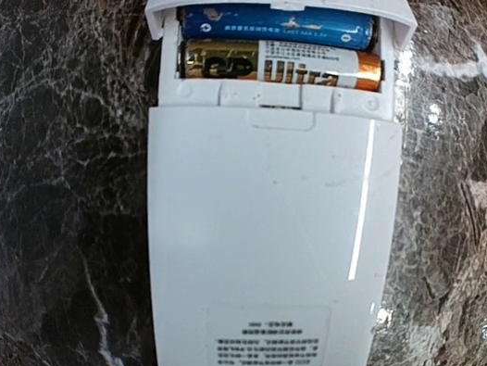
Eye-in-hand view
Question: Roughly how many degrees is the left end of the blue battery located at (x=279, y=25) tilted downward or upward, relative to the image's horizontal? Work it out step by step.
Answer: Ends: left (x=182, y=24); right (x=375, y=37)
Result: Upward by 4 degrees.

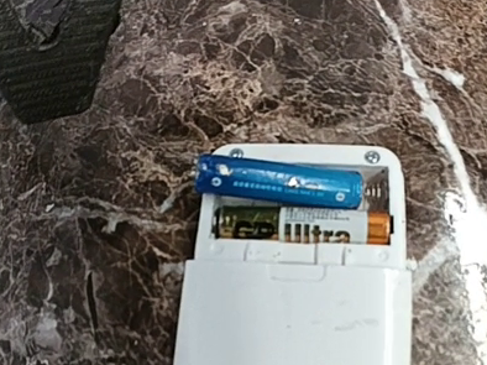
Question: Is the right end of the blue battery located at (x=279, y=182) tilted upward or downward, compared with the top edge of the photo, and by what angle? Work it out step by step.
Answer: Ends: right (x=362, y=193); left (x=197, y=174)
Result: Downward by 7 degrees.

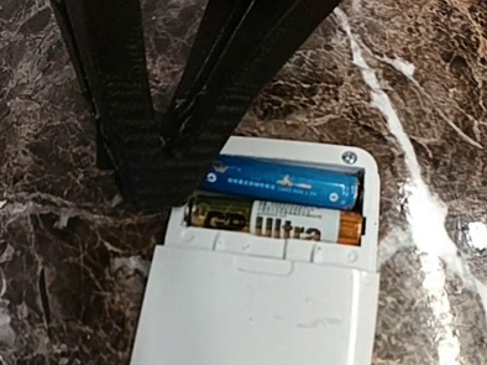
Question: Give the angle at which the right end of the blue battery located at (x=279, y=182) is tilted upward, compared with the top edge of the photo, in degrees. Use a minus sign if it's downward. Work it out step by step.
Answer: Ends: right (x=358, y=194); left (x=201, y=171)
Result: -8

